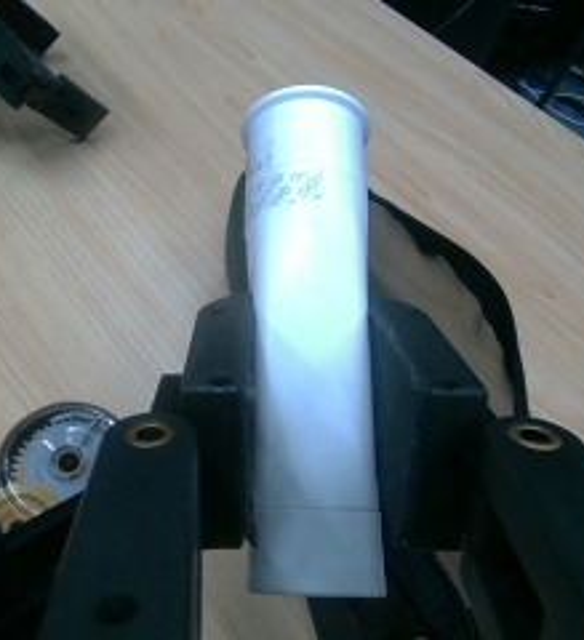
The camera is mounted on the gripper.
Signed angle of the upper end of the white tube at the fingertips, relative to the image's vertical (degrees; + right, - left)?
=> -1
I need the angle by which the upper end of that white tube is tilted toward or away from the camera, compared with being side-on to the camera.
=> Away from the camera by 19 deg.
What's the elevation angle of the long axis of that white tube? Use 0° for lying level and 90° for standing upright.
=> 20 deg.
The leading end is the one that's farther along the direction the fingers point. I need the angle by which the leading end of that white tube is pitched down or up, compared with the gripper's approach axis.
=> Up by 54 deg.
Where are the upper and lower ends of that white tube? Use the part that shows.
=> (307,85) and (319,596)
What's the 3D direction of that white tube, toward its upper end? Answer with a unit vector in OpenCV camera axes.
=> [-0.01, -0.95, 0.31]
